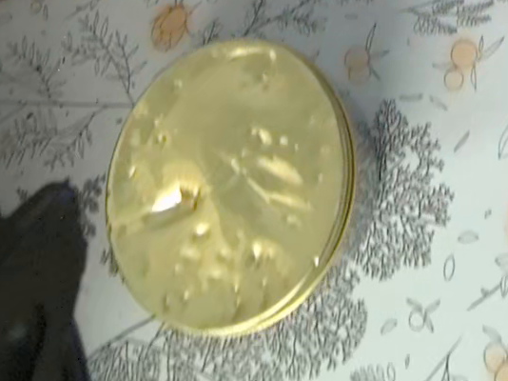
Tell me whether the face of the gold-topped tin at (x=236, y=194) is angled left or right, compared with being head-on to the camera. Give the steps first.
Normal (right, down, forward): x=-0.32, y=-0.01, z=-0.95
Result: Left.
